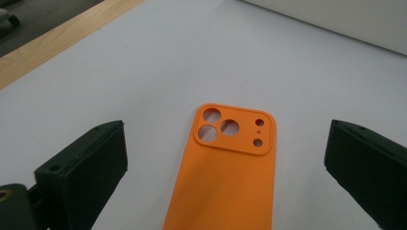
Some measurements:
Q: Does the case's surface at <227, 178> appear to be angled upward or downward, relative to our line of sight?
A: upward
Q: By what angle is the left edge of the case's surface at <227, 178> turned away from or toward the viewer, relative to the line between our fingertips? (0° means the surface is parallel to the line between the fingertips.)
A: away from the viewer by 3°
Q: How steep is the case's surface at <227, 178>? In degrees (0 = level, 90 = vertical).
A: 1°
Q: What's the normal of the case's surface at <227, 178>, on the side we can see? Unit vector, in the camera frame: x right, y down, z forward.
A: [-0.05, -0.52, -0.85]
